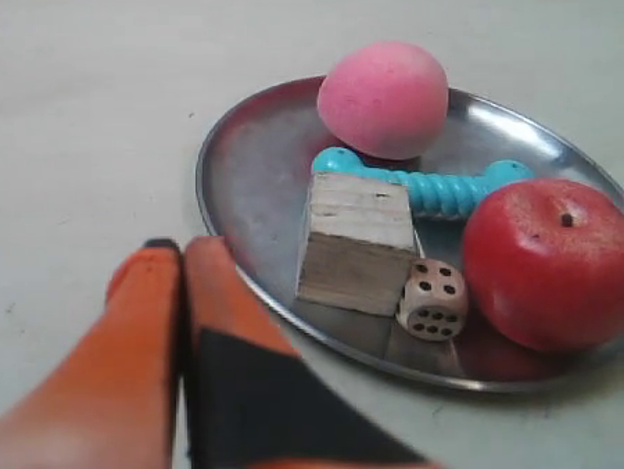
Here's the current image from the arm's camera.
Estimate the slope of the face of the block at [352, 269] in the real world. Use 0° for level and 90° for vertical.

89°.

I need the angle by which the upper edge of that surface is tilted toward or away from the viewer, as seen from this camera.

44° toward the viewer.

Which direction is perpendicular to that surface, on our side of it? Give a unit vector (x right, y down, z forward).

(-0.09, 0.66, -0.75)

